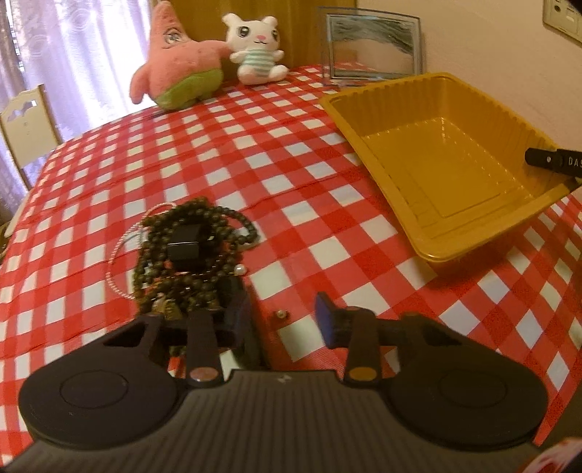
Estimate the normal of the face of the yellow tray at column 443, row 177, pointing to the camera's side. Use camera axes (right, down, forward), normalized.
(-0.22, -0.58, -0.78)

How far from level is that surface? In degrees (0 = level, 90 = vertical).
11 deg

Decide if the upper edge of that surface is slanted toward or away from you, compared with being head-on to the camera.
Away

